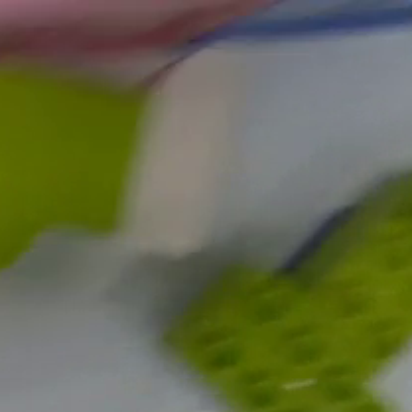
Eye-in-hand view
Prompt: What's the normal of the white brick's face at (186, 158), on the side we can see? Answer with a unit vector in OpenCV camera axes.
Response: (0.35, 0.04, -0.93)

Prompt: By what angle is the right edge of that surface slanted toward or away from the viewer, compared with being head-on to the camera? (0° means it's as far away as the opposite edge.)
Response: 19 deg away

